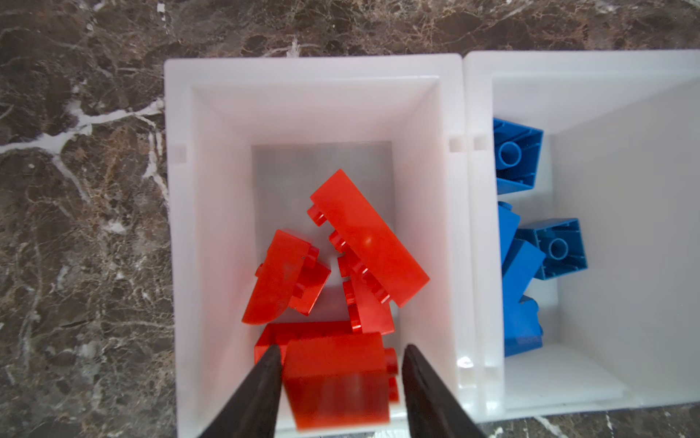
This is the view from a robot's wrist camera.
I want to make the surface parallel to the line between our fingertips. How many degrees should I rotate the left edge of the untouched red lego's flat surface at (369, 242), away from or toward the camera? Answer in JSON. {"turn": "away", "degrees": 2}
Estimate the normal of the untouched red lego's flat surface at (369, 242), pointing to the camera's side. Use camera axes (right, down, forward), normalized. [0.08, -0.01, -1.00]
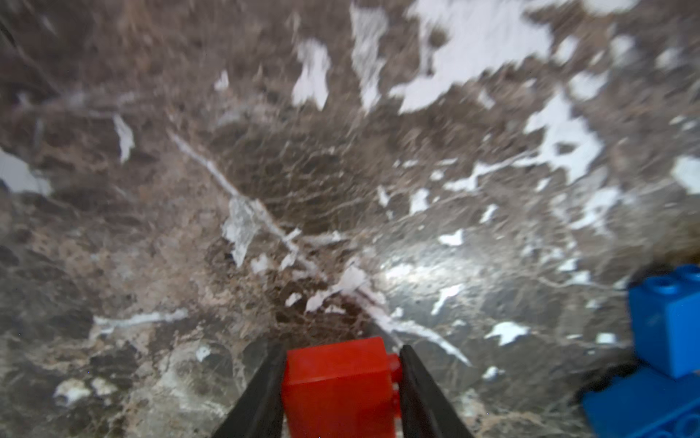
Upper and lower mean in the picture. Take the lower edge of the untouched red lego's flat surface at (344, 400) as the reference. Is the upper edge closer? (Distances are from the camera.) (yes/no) yes
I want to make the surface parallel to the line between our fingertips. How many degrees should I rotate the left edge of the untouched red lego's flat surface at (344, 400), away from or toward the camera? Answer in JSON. {"turn": "away", "degrees": 2}
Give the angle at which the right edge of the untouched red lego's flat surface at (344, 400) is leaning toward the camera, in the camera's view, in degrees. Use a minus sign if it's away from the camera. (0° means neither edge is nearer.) -5
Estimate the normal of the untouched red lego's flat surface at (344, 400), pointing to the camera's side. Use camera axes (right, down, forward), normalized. [0.09, 0.19, -0.98]
